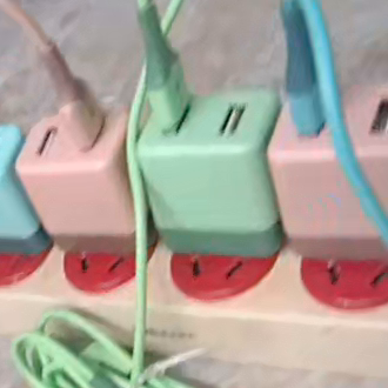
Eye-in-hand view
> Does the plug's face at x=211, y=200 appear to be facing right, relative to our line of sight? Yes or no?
no
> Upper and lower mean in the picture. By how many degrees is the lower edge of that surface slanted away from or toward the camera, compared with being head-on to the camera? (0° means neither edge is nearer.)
46° away
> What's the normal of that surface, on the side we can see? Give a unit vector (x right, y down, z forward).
x=-0.25, y=0.69, z=-0.68
